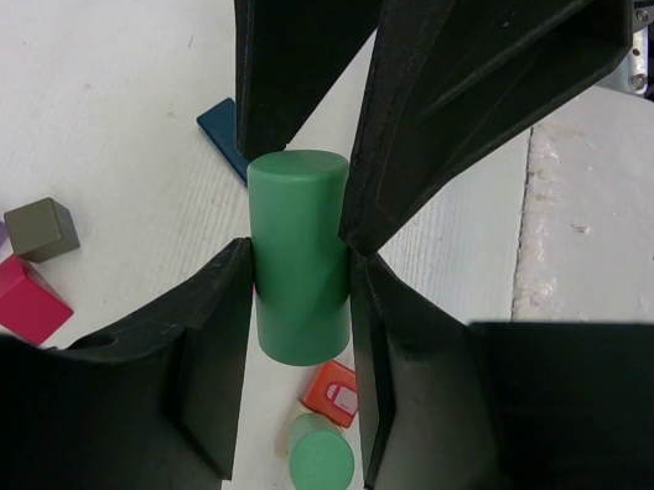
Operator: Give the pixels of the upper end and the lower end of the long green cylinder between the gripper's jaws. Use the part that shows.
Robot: 292,151 and 303,365
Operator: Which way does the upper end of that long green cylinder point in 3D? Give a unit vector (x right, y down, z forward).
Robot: (-0.02, -0.90, -0.43)
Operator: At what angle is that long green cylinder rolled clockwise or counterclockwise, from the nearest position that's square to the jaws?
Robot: 2° counterclockwise
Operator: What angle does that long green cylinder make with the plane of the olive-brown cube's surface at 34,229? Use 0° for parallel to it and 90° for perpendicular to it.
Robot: 37°
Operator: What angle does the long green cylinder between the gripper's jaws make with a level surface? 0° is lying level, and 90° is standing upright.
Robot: 37°
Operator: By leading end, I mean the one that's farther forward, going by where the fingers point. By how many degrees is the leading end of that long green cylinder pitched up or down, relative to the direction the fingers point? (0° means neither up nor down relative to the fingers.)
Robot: 62° up
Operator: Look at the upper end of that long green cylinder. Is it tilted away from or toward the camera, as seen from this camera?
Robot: toward
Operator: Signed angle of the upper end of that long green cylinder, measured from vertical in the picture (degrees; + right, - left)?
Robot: -3
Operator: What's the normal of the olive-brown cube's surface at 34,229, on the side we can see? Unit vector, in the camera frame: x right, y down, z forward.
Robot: (0.12, -0.20, -0.97)
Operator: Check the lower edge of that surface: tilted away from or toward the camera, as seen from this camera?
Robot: toward
